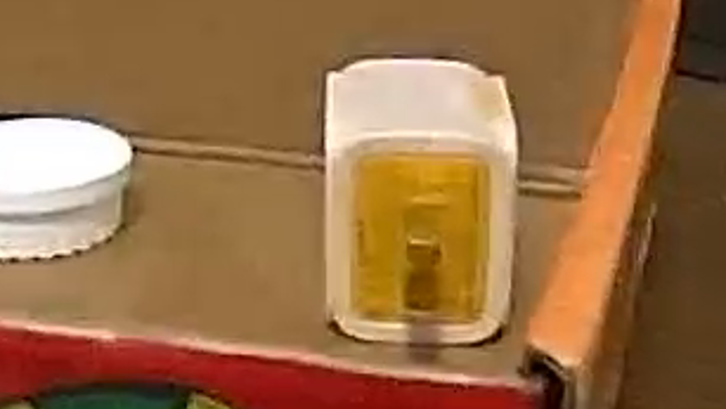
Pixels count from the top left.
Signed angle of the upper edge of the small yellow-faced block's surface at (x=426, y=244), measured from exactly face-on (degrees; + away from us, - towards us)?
-23
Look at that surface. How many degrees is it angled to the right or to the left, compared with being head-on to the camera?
To the right by 5 degrees
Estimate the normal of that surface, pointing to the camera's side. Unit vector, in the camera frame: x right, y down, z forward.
(0.05, 0.36, -0.93)
